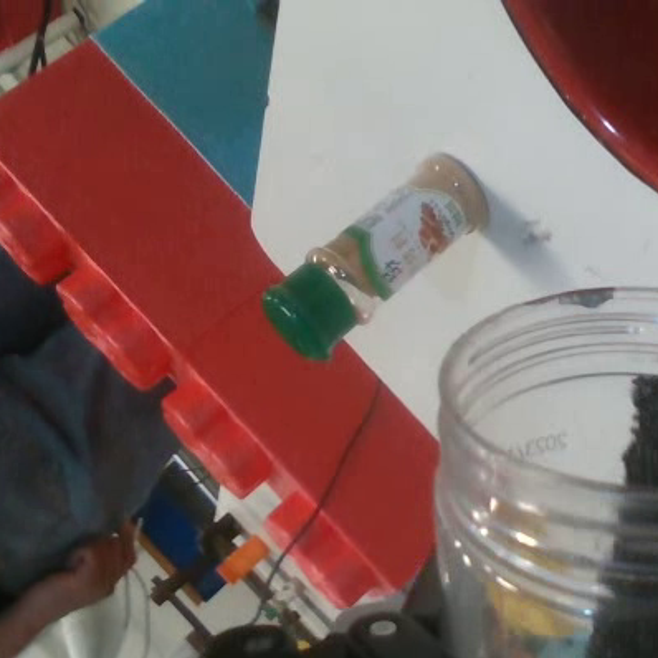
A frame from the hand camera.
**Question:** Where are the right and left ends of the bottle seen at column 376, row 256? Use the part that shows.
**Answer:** column 474, row 177 and column 281, row 334

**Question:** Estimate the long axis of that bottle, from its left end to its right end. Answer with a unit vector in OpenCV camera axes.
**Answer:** (0.74, -0.61, 0.27)

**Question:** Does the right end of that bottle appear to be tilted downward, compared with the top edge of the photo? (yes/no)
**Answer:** no

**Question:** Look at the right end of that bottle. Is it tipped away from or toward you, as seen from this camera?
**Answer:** away

